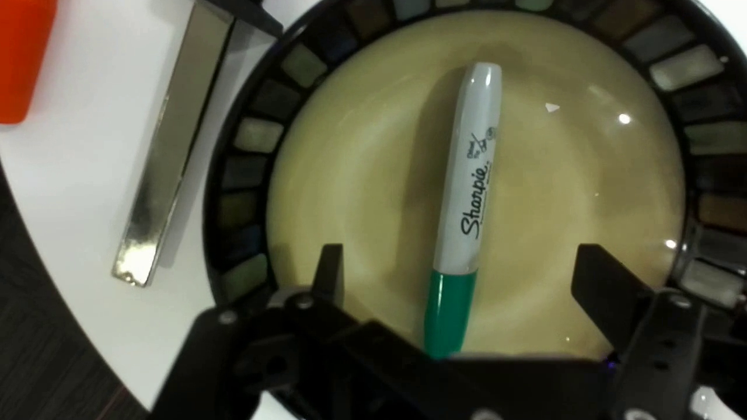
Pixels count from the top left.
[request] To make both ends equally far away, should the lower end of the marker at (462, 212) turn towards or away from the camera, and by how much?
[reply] Turn it 13° towards the camera
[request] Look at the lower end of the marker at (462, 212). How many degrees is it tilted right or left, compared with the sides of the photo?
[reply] 9° left
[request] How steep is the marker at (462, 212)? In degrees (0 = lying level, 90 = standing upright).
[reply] 3°
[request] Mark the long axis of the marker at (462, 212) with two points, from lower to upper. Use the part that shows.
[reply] (439, 359) and (486, 62)
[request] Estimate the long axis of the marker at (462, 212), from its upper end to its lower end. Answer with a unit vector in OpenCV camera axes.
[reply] [-0.10, 0.97, 0.22]
